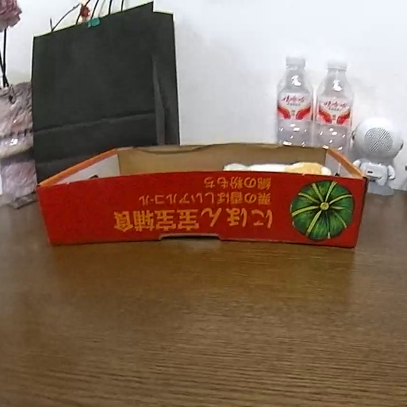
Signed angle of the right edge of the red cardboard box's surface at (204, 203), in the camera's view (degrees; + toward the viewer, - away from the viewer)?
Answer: 10
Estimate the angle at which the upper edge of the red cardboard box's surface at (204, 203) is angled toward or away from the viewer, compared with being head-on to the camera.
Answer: Toward the viewer by 19°
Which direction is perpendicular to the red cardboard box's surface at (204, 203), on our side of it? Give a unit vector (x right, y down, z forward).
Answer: (-0.17, 0.33, -0.93)
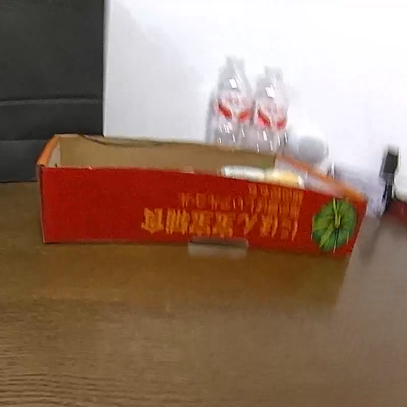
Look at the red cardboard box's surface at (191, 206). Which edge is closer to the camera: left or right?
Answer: The left edge
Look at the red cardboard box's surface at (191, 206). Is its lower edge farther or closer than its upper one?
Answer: Farther
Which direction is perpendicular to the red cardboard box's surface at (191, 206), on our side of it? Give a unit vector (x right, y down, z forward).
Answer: (0.26, 0.34, -0.90)
